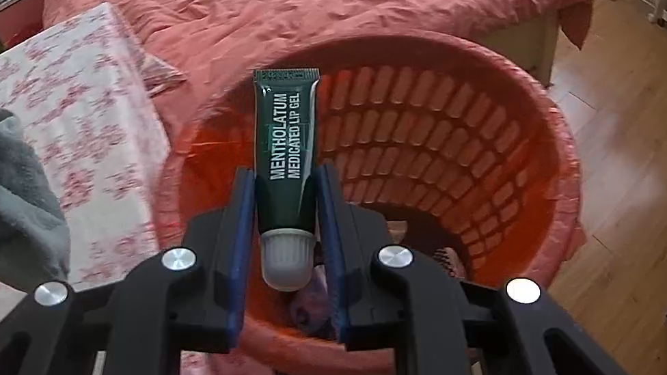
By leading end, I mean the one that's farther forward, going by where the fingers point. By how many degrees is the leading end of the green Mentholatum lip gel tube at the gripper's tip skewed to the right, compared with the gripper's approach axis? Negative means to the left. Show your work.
Ends: upper (285, 67); lower (287, 294)
Axis, lower to upper (right, down, forward): [-0.07, -0.89, 0.45]
Fingers: [-0.10, -0.49, 0.86]
Result: 0
